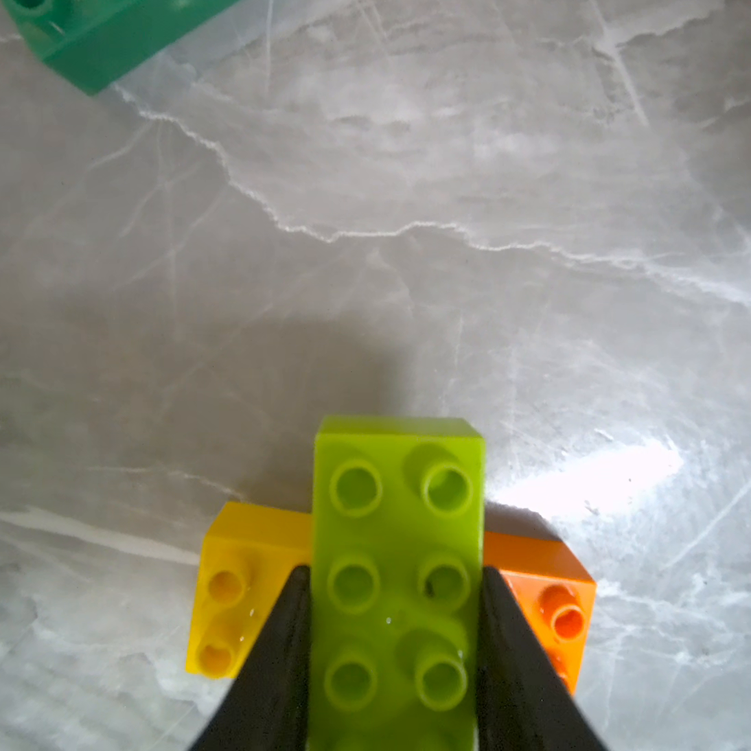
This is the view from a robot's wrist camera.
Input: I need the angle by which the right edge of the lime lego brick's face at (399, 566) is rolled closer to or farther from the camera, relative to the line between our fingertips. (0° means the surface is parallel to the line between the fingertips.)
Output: Farther from the camera by 3 deg
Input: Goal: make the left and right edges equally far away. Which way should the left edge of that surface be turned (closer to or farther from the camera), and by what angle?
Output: Turn it farther from the camera by 4 deg
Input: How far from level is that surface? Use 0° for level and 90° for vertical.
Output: 8 deg
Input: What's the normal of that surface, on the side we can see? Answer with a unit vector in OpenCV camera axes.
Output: (0.02, 0.03, -1.00)
